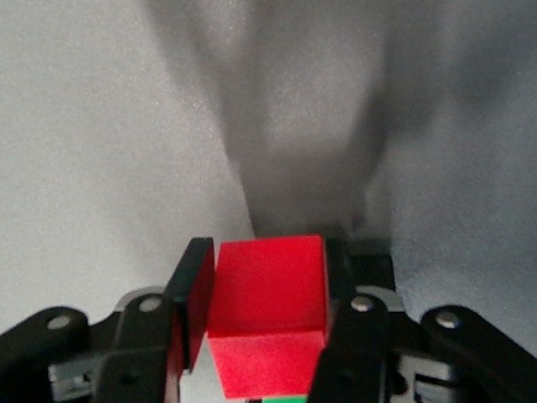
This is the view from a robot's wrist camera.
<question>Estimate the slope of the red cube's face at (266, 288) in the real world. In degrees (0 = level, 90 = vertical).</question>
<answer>88 degrees</answer>
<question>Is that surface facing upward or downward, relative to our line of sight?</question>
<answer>Up</answer>
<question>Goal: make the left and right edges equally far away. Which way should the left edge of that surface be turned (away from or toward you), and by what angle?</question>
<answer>Turn it toward me by 6 degrees</answer>
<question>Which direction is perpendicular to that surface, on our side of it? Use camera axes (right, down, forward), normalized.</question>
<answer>x=-0.08, y=-0.71, z=-0.70</answer>
